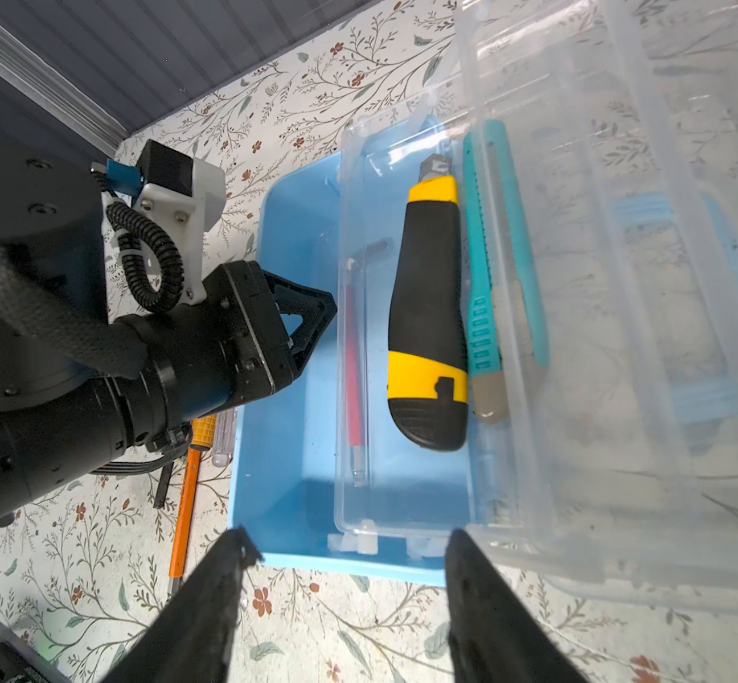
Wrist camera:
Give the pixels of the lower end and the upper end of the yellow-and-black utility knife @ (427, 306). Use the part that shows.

(424, 450) and (431, 155)

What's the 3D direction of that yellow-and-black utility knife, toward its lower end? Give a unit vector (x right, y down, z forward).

x=-0.08, y=0.93, z=-0.36

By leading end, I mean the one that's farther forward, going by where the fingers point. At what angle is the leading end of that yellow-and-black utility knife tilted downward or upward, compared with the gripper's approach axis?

41 deg up

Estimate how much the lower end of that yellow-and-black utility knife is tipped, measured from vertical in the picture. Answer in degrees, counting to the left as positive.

1

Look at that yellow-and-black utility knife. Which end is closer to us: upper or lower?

lower

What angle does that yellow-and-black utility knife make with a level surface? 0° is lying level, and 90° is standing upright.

3 deg

